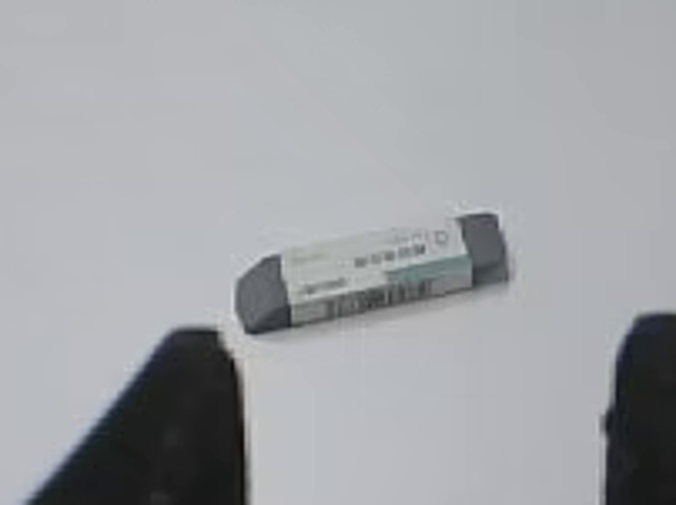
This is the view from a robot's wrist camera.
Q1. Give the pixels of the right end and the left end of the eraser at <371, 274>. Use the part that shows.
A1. <505, 246> and <235, 302>

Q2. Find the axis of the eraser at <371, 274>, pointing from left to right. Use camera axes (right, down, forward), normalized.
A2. x=0.98, y=-0.20, z=0.08

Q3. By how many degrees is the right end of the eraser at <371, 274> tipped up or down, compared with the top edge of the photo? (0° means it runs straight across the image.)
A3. 12 degrees up.

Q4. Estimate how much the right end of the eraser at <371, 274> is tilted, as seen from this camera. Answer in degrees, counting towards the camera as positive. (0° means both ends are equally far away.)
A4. -5

